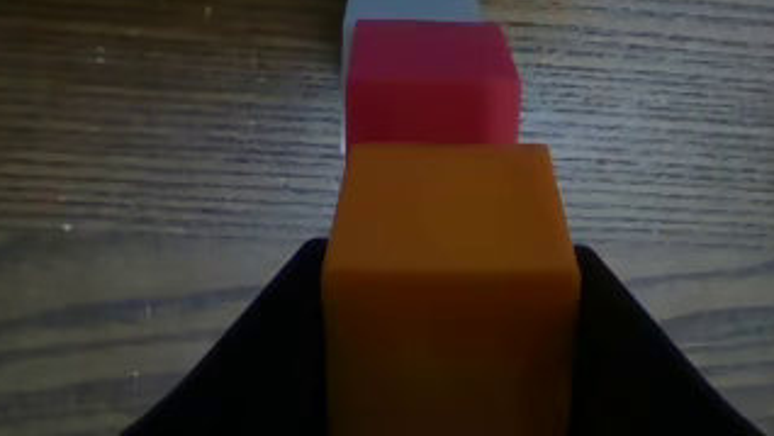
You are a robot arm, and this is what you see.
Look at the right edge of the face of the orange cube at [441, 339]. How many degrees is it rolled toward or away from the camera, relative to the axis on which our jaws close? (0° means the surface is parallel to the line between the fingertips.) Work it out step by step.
Normal (right, down, forward): (0.02, 0.45, -0.89)
Line between the fingertips: (0.99, 0.04, -0.12)
Result: 8° away from the camera.

